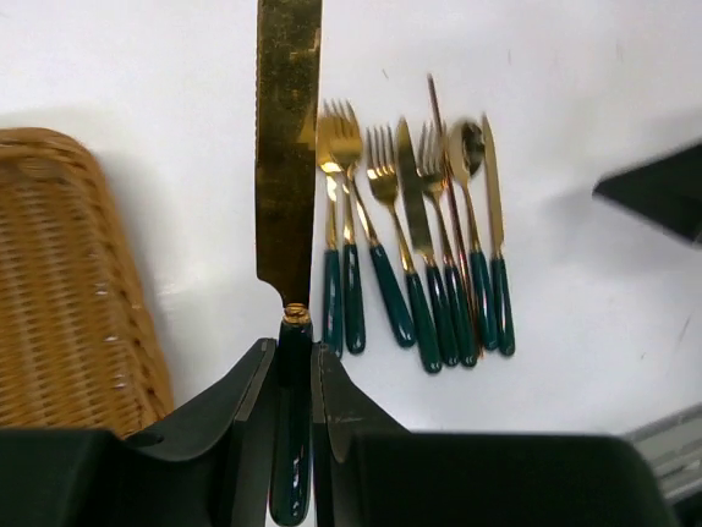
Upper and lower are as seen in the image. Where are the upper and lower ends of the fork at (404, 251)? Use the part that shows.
(370, 128) and (437, 372)
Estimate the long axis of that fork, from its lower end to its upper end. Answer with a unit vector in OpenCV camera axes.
(-0.27, -0.96, 0.05)
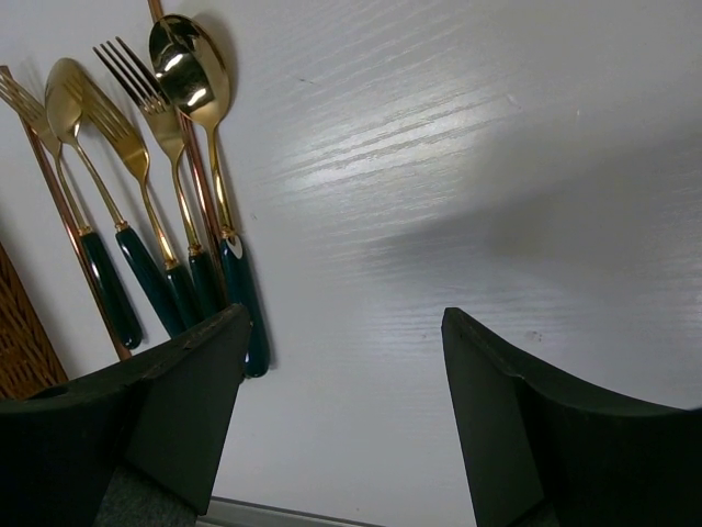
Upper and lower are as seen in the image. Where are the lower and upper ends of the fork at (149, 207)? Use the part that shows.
(196, 324) and (96, 72)
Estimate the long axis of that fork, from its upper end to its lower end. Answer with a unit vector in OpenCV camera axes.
(0.31, 0.94, 0.18)
